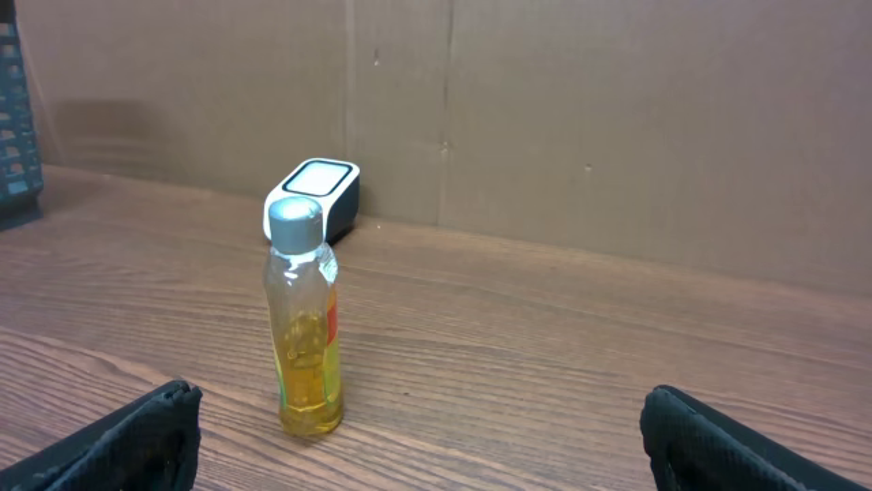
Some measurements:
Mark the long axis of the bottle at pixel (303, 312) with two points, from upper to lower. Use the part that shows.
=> (294, 197) and (314, 434)
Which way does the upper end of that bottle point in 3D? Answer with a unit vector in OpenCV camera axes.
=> x=0.03, y=-0.94, z=-0.34
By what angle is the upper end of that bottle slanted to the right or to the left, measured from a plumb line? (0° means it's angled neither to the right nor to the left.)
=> 0 degrees
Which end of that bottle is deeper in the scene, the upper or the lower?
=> lower
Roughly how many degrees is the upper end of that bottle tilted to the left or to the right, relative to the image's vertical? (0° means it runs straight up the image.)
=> 5 degrees left
